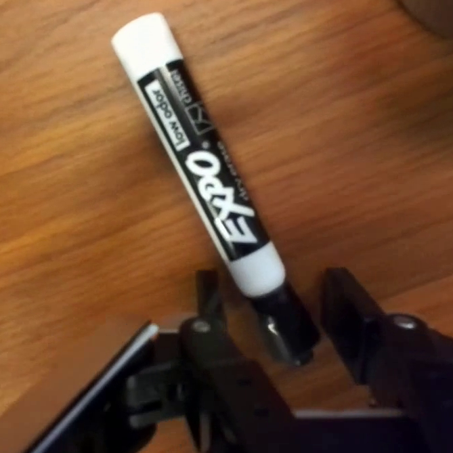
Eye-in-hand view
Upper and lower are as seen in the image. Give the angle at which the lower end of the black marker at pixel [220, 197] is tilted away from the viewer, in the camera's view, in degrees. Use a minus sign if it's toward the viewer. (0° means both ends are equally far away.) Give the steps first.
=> Ends: lower [306, 363]; upper [129, 22]
Axis, upper to lower (right, down, forward): x=0.46, y=0.88, z=0.16
Result: 7
